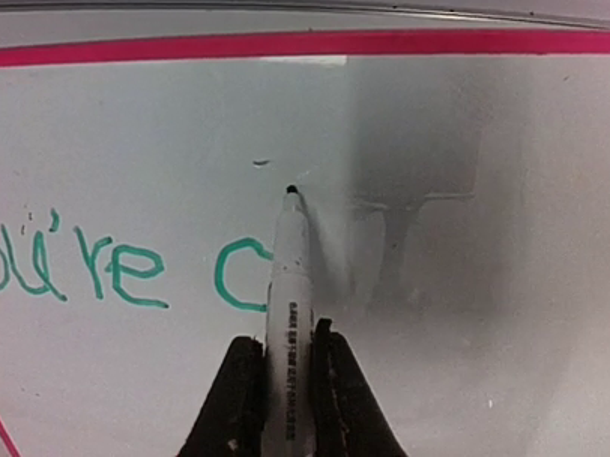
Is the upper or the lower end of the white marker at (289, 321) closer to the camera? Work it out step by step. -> Ends: upper (294, 187); lower (284, 456)
Axis, lower to upper (right, down, forward): x=0.00, y=-0.55, z=0.84
Result: lower
